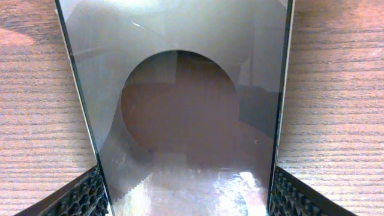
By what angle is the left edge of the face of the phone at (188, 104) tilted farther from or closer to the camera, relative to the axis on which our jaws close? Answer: Farther by 1 deg
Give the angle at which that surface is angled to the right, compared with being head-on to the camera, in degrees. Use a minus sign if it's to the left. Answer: -2
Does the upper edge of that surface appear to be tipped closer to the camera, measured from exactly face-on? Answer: Yep
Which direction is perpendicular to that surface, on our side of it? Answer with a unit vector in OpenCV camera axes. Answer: [-0.02, 0.35, -0.94]
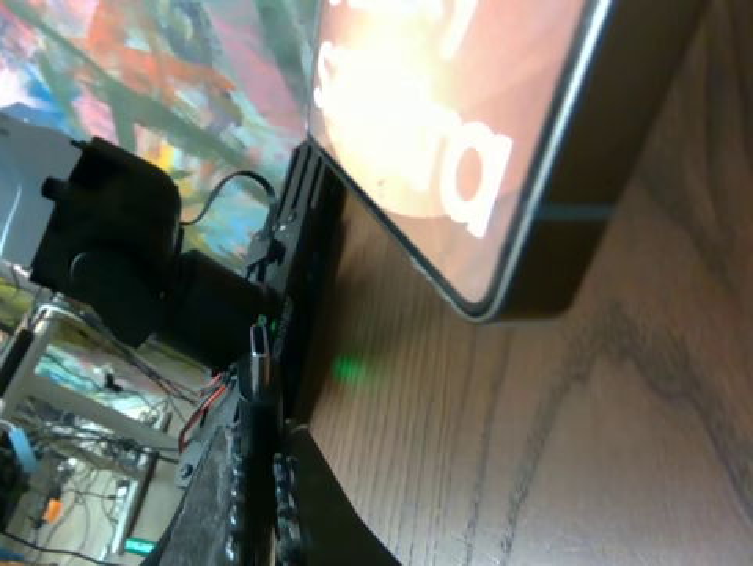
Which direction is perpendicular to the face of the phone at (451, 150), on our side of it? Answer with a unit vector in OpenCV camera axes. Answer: [-0.93, -0.02, -0.38]
